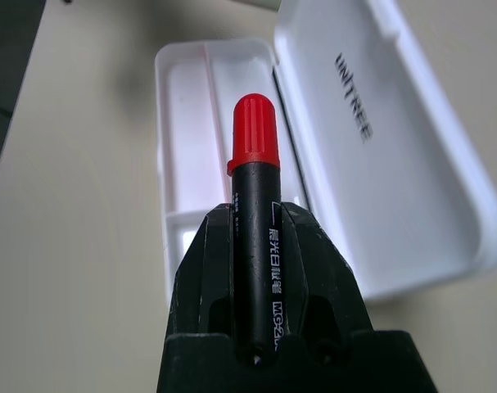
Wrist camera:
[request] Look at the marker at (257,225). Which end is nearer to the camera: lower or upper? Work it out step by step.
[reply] Ends: upper (255,93); lower (259,366)
Axis, lower to upper (right, down, forward): [0.00, -0.91, 0.42]
Result: lower
